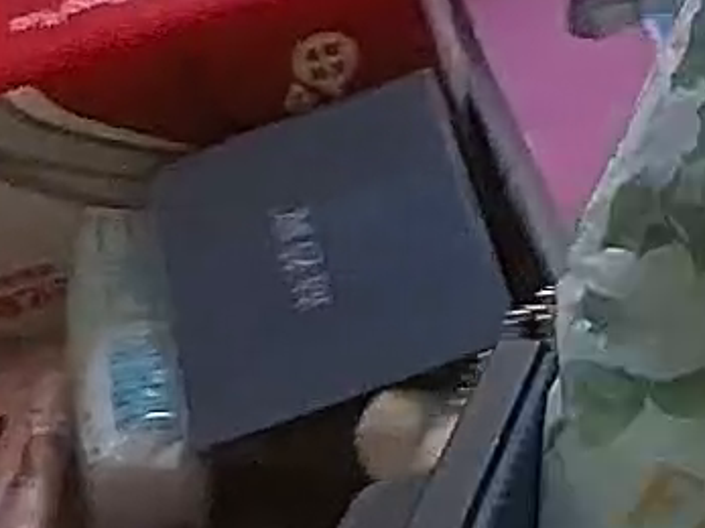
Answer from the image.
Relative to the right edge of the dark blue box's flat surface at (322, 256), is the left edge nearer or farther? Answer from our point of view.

Farther.

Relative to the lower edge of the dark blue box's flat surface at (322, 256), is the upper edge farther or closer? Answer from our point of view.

Farther.

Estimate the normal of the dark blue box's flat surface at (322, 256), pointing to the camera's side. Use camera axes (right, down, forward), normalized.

(-0.29, -0.49, -0.82)

